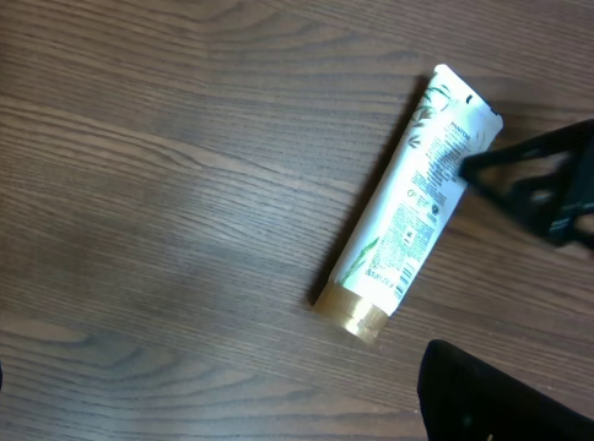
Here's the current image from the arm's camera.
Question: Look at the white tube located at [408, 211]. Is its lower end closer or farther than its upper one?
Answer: closer

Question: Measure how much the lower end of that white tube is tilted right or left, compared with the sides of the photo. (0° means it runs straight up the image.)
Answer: left by 28 deg

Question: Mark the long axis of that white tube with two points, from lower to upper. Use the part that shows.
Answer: [346, 329] and [479, 74]

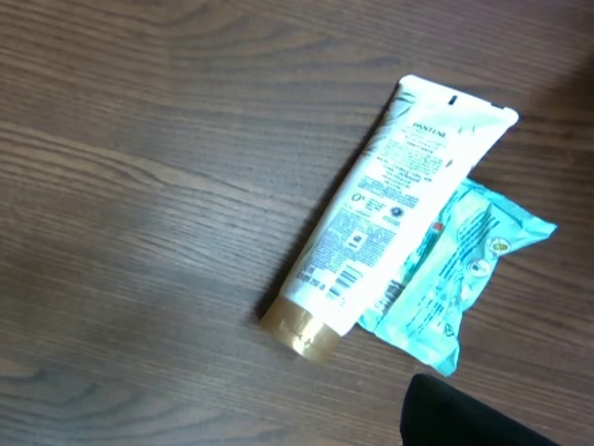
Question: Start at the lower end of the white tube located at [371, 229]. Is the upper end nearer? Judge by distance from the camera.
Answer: no

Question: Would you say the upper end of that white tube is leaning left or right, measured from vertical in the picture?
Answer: right

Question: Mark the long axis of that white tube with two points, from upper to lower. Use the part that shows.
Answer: [466, 91] and [290, 346]

